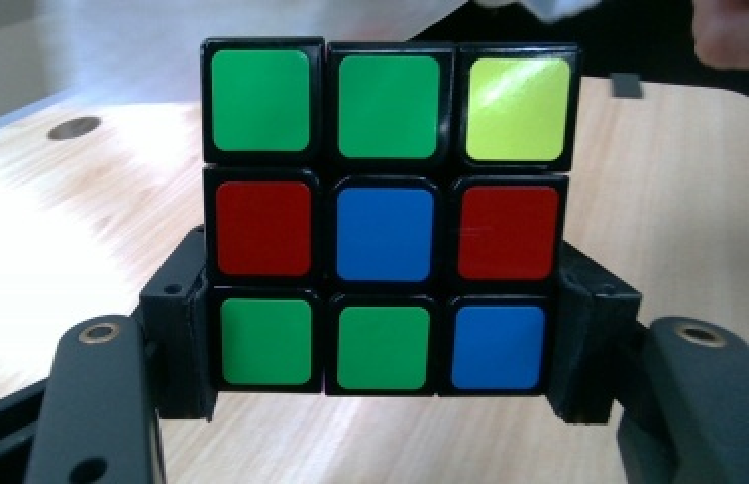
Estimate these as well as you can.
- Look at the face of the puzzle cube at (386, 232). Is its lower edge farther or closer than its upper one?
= farther
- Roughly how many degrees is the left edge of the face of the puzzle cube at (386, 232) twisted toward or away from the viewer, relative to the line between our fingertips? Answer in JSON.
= {"direction": "away", "degrees": 2}
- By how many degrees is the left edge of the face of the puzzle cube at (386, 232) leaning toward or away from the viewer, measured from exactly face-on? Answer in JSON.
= {"direction": "toward", "degrees": 7}
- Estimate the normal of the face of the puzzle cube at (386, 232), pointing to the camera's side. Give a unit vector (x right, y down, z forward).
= [0.09, 0.16, -0.98]
